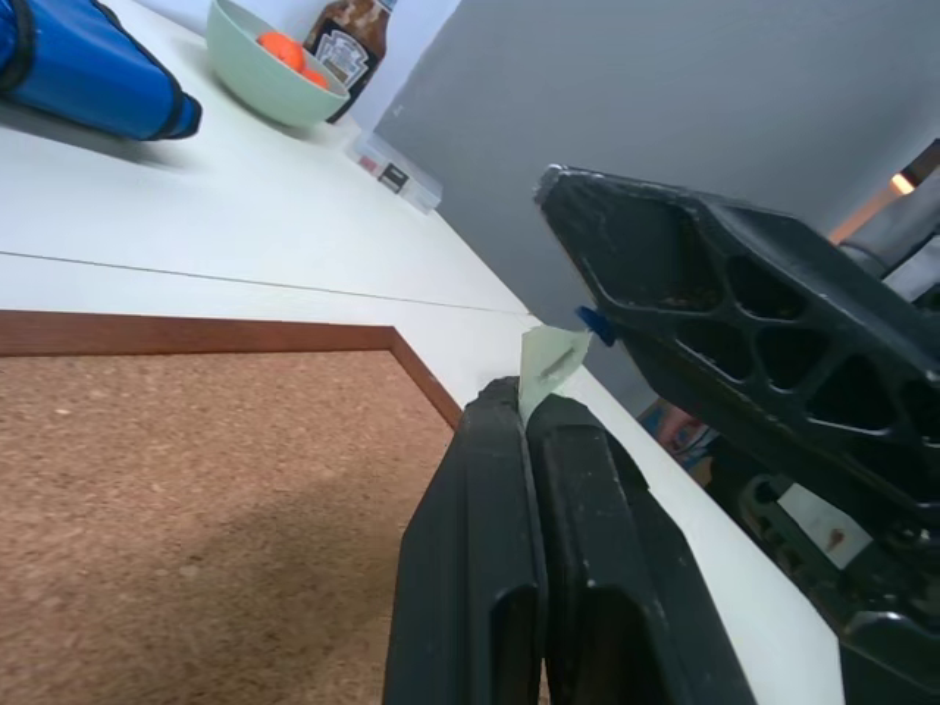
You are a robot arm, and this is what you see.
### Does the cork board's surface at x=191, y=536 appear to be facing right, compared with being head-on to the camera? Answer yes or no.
Yes

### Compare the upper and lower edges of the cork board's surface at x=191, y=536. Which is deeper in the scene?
Upper

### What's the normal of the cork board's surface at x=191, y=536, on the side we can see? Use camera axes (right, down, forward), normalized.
x=0.62, y=-0.70, z=-0.34

